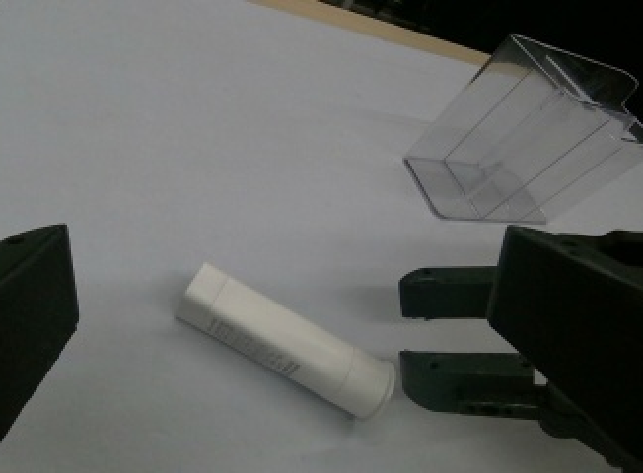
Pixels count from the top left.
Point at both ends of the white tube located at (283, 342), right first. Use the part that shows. (387, 400) and (187, 288)
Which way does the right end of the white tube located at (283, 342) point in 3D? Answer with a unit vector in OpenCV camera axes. (0.87, 0.48, 0.10)
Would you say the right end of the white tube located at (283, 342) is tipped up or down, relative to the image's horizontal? down
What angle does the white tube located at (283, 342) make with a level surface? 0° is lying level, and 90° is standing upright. 4 degrees
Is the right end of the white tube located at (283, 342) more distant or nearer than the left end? more distant
